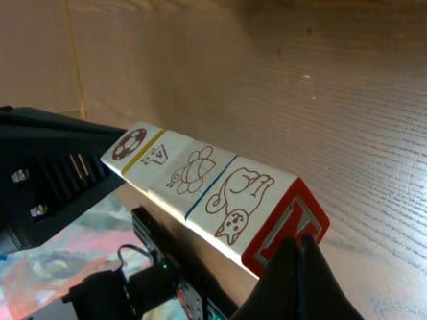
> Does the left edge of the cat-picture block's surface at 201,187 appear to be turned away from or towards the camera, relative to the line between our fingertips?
Away from the camera.
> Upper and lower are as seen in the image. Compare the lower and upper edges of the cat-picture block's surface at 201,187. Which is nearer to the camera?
The lower edge.
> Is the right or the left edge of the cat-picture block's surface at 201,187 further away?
The left edge.
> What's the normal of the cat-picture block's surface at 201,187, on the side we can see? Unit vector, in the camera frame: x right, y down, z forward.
[-0.55, -0.59, -0.60]
